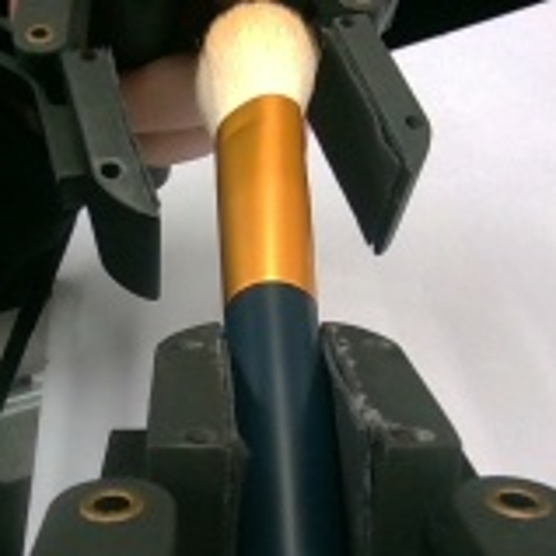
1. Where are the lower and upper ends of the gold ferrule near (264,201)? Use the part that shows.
(272,300) and (256,96)
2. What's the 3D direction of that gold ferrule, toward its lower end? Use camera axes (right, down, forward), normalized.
x=0.08, y=0.90, z=-0.43
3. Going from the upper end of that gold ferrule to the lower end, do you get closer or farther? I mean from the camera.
Closer.
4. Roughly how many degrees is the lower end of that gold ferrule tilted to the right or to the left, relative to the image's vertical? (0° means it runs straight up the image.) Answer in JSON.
{"direction": "right", "degrees": 4}
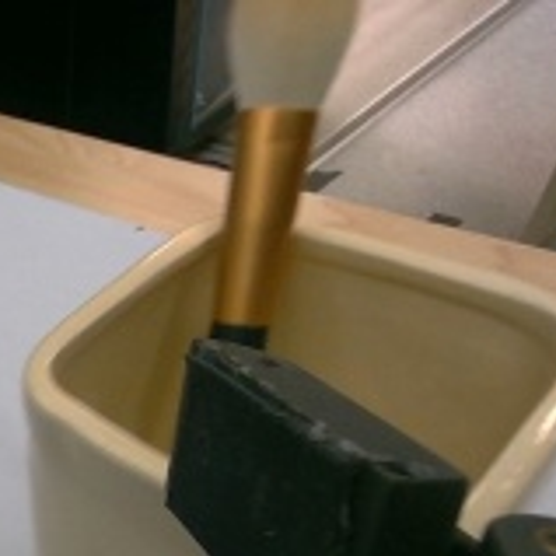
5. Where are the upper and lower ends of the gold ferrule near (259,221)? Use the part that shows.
(281,109) and (239,326)
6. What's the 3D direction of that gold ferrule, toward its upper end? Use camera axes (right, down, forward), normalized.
x=0.15, y=-0.99, z=-0.03
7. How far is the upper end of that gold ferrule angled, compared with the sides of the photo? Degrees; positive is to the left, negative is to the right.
-11
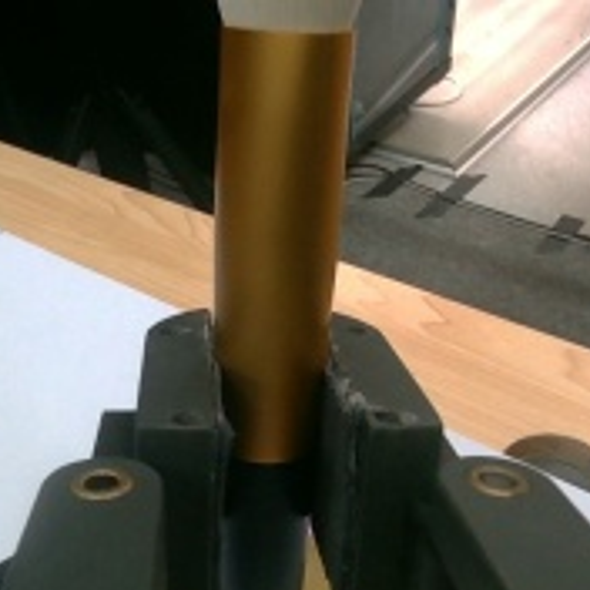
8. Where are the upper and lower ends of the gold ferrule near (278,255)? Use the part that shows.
(289,29) and (267,459)
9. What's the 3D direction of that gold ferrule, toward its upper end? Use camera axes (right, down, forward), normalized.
x=0.05, y=-0.96, z=-0.26
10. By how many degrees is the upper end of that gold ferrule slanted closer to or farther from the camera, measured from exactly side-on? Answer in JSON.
{"direction": "closer", "degrees": 13}
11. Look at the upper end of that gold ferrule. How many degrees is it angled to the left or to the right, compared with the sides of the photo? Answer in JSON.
{"direction": "right", "degrees": 3}
